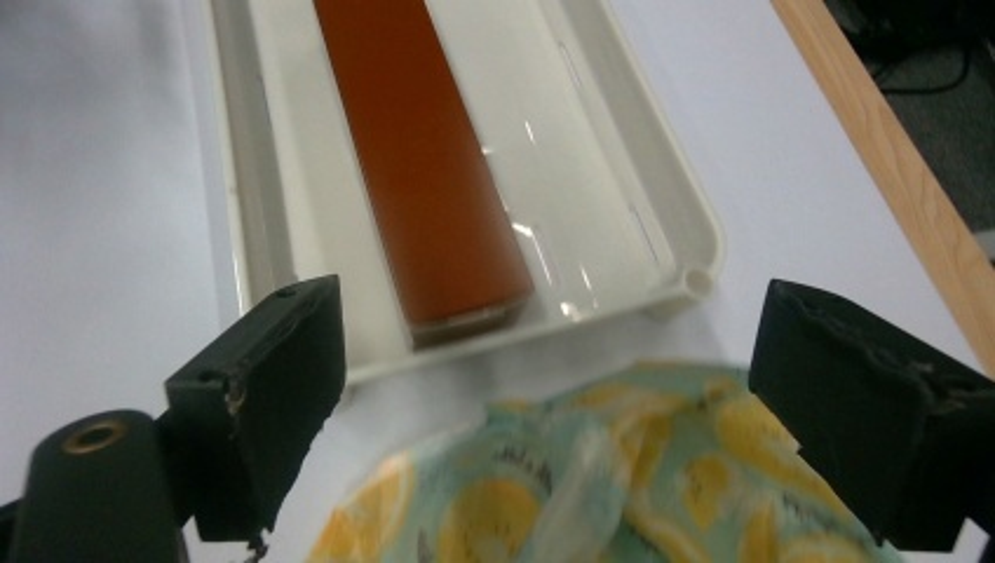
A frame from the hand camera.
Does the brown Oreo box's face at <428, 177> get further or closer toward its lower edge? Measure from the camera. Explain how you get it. Normal (right, down, forward): (0.14, -0.35, -0.93)
Result: closer
